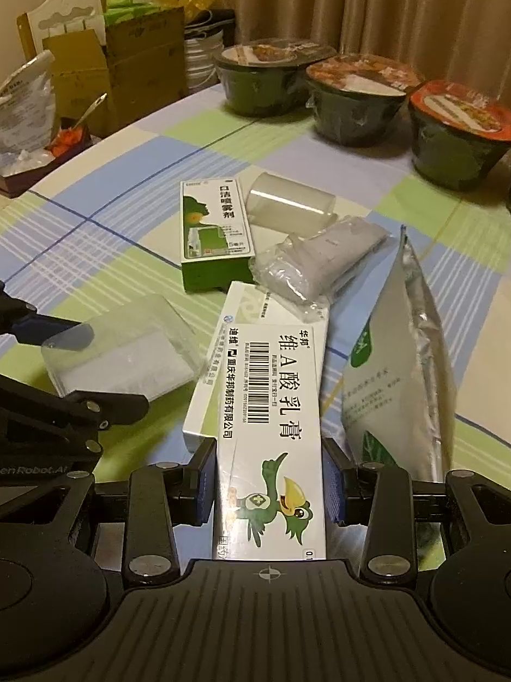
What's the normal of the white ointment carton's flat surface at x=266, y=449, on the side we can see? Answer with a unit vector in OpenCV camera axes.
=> [-0.01, -0.59, -0.81]
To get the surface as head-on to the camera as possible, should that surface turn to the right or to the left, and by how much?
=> Turn it 1° to the left
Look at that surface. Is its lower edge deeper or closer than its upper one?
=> Closer
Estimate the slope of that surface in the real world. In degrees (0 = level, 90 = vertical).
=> 1°
